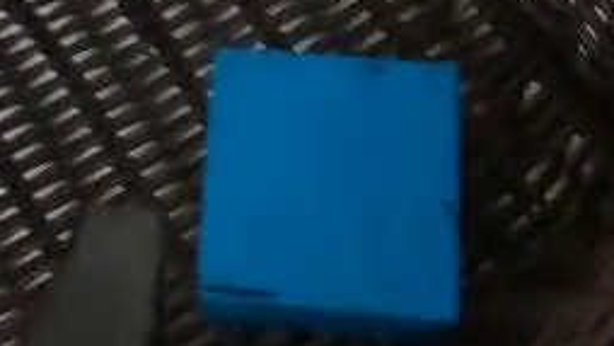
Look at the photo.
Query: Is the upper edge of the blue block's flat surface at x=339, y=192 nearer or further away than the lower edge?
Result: further away
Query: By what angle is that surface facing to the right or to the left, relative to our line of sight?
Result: 0°
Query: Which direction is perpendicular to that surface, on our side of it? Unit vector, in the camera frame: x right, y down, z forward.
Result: x=-0.02, y=-0.21, z=-0.98
